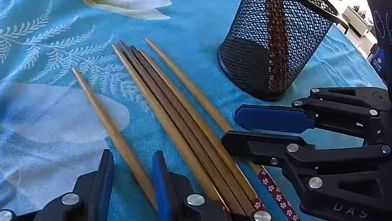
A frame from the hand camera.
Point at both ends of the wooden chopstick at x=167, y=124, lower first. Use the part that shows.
x=219, y=204 and x=113, y=44
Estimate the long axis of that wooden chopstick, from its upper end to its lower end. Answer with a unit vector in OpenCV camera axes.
x=0.57, y=0.75, z=-0.34
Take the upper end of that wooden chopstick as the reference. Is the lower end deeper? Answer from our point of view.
Nope
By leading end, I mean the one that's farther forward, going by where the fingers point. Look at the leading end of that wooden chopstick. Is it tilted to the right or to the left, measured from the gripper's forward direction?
Left
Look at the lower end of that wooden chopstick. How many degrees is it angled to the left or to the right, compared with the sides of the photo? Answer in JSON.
{"direction": "right", "degrees": 34}
